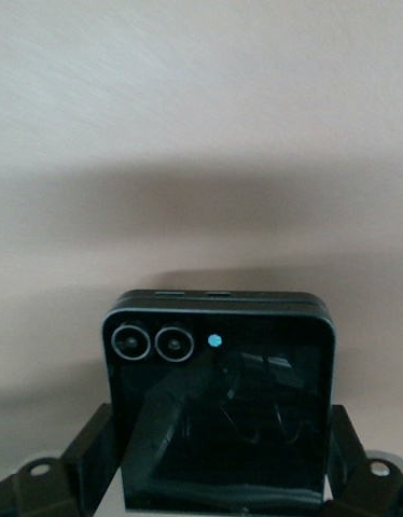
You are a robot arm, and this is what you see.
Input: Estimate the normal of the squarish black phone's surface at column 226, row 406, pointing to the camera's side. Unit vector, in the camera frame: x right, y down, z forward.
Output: x=-0.12, y=0.21, z=-0.97
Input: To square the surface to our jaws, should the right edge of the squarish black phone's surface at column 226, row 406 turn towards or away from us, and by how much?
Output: Turn it 1° away from us
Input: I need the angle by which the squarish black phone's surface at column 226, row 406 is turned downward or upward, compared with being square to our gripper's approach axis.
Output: 8° down
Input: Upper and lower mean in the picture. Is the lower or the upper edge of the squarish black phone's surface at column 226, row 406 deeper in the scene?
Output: Lower
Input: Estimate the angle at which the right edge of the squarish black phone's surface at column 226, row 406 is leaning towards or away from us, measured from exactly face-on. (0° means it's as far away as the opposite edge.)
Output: 4° towards
